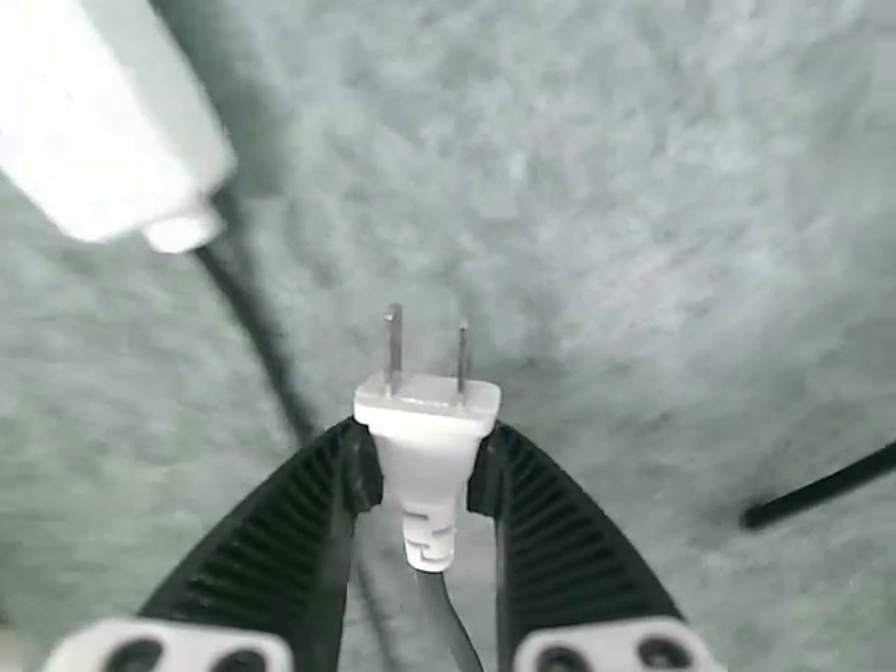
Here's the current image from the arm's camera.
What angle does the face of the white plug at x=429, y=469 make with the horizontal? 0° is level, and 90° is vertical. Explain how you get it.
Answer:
Normal (right, down, forward): x=-0.14, y=0.52, z=-0.84
Up: x=-0.16, y=0.50, z=-0.85
Result: 2°
